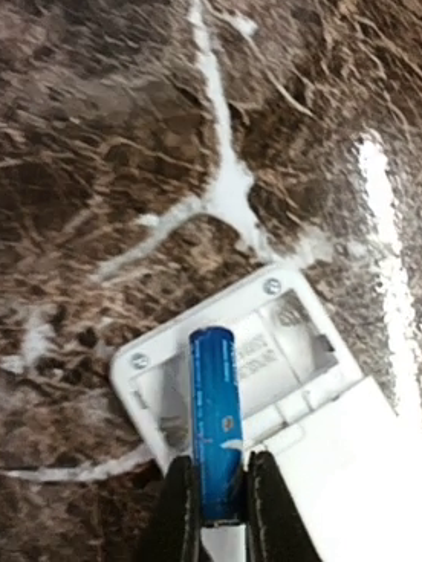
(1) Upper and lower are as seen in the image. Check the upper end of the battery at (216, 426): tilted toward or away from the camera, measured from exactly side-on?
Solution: away
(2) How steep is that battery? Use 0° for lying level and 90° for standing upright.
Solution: 23 degrees
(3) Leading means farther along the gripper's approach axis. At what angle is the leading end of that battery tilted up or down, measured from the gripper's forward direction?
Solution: 26 degrees up
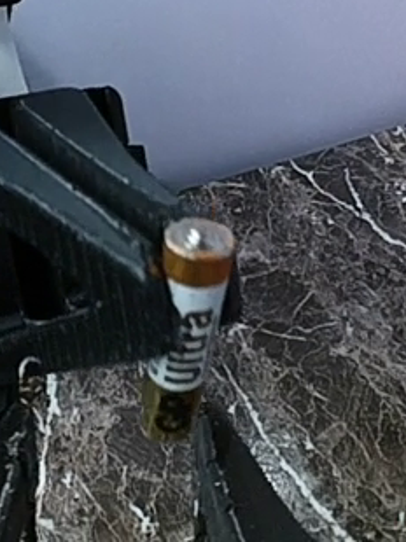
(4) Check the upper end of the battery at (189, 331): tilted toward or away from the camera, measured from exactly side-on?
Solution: toward
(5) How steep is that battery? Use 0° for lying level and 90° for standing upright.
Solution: 73 degrees
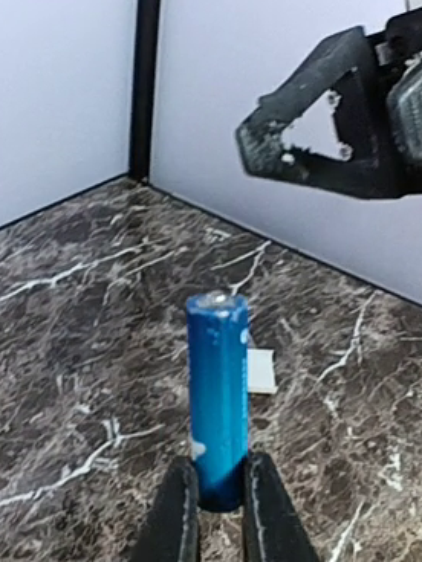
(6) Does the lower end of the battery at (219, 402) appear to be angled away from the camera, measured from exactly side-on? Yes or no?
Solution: yes
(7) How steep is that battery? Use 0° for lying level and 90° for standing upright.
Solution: 64 degrees
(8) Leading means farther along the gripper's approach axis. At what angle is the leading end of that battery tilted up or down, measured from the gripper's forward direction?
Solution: 69 degrees up
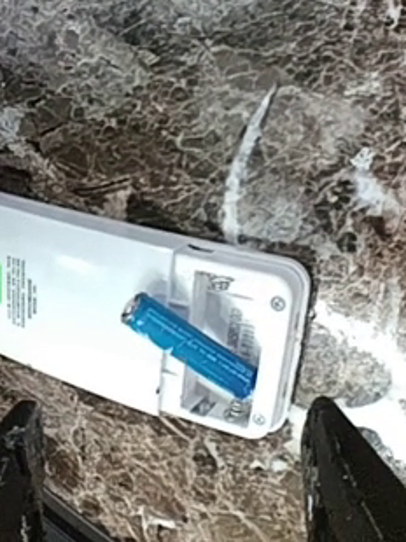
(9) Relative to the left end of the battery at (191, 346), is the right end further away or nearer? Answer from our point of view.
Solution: further away
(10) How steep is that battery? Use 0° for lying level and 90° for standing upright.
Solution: 24 degrees
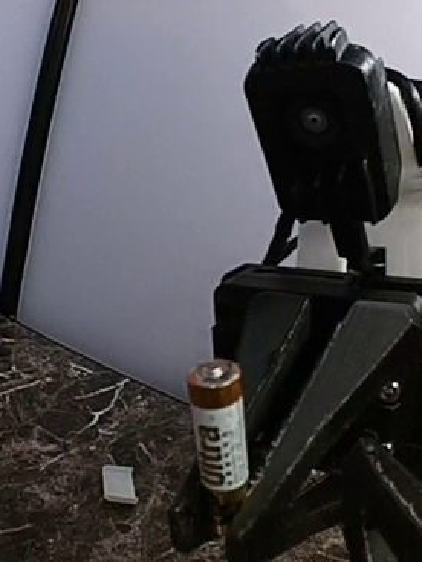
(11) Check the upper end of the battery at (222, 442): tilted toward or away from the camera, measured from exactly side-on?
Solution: toward
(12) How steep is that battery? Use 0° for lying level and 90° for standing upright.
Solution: 69 degrees
